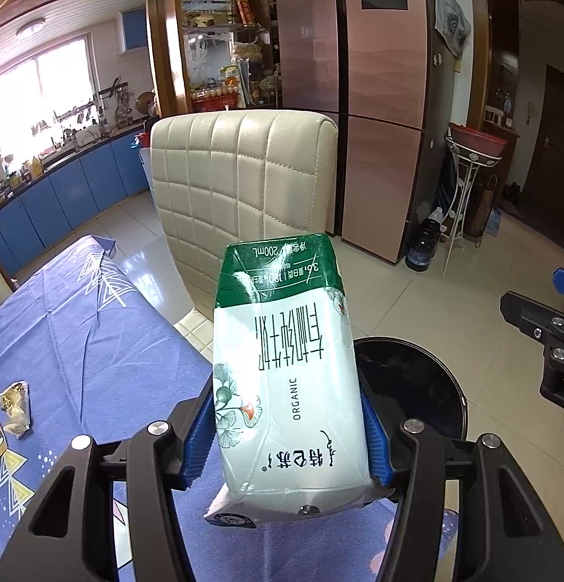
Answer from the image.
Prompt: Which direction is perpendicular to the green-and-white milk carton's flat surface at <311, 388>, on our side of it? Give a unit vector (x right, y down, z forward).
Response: [-0.25, -0.45, -0.86]

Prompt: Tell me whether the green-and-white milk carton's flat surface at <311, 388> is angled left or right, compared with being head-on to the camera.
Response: Left

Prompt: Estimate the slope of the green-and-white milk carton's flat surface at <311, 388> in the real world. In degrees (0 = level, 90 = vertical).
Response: 22°

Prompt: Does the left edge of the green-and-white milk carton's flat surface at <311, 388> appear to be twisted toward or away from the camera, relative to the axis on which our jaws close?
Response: Away from the camera

